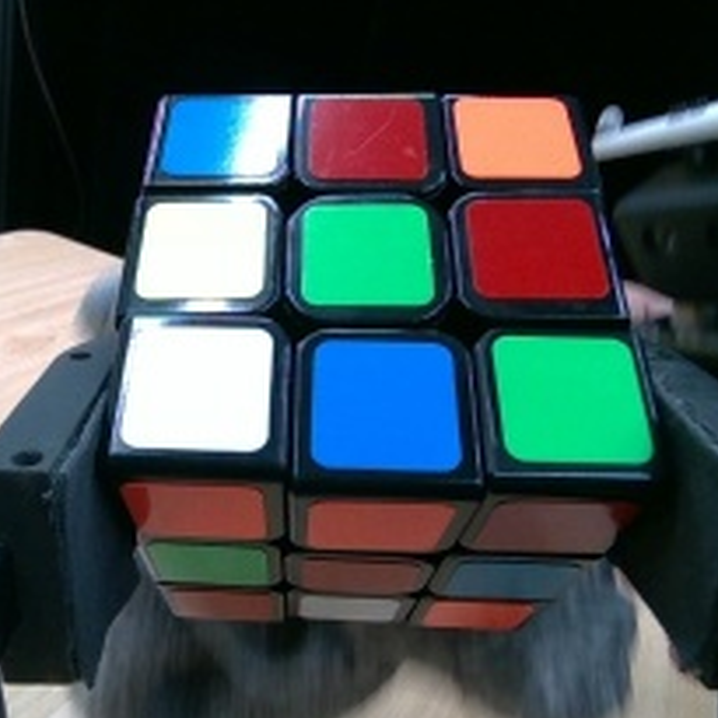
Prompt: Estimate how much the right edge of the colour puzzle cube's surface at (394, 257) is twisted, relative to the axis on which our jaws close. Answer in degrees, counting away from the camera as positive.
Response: -2

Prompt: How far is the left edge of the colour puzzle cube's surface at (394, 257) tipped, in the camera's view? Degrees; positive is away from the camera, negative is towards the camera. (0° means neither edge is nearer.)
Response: -6

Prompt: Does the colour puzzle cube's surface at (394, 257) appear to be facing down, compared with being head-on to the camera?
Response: No.

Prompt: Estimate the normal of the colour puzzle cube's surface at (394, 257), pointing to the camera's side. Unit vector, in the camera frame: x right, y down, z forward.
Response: x=0.05, y=-0.49, z=-0.87

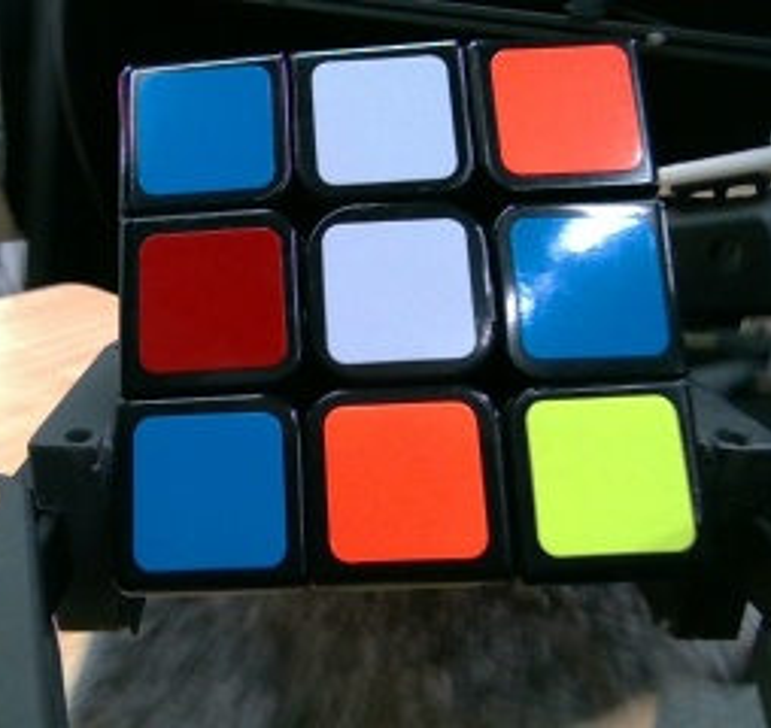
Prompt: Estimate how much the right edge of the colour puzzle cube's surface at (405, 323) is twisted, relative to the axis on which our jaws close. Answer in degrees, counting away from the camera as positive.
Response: -5

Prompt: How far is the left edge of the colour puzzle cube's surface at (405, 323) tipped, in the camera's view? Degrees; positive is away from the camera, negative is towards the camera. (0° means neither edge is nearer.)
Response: -4

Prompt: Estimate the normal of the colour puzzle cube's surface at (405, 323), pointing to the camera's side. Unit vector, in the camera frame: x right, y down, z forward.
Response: x=0.03, y=-0.12, z=-0.99

